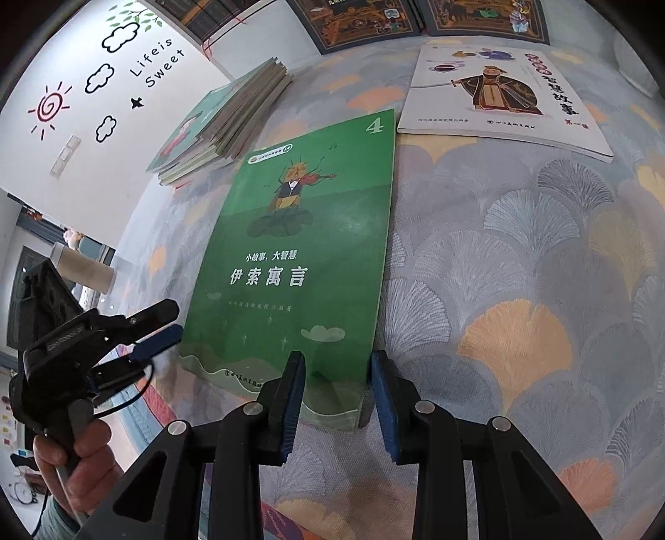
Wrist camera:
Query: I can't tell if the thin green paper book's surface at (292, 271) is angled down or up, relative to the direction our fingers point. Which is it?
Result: Up.
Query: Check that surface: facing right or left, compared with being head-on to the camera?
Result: Left.
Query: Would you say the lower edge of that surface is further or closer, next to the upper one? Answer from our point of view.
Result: Closer.
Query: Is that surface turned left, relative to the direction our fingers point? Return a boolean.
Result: True
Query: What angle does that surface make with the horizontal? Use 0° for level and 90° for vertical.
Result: 1°.
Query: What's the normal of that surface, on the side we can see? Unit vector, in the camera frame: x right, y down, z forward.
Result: (-0.45, -0.37, -0.81)
